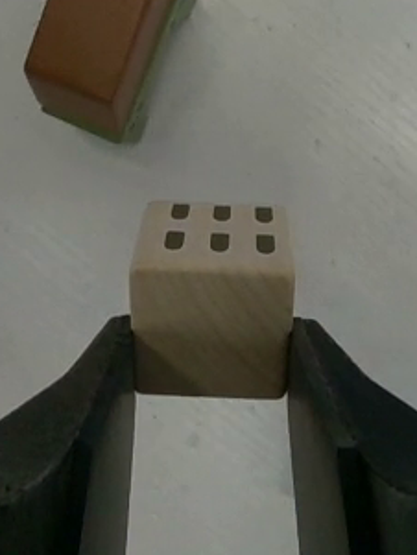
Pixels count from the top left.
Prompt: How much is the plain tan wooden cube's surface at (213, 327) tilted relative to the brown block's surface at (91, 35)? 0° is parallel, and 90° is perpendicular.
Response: 17°.

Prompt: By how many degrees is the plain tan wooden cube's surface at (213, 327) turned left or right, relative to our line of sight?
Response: Left by 2°.

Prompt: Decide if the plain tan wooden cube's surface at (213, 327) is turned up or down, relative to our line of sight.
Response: Down.

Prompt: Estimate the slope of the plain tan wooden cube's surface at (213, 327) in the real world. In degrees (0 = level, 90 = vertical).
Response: 19°.

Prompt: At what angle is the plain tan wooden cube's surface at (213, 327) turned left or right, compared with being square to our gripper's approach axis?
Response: Left by 1°.

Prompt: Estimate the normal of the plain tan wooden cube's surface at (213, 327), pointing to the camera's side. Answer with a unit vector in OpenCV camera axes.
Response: x=-0.03, y=0.45, z=-0.89

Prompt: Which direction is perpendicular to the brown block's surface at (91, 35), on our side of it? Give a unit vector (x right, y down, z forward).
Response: x=-0.11, y=0.18, z=-0.98

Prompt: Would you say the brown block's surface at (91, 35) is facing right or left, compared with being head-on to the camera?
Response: Left.

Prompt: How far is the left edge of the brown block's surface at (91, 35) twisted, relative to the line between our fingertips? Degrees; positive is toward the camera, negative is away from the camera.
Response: -5

